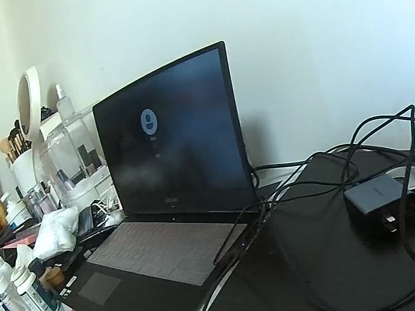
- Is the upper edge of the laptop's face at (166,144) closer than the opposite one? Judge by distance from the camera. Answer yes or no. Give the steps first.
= Normal (right, down, forward): x=-0.65, y=0.30, z=-0.70
Result: Yes
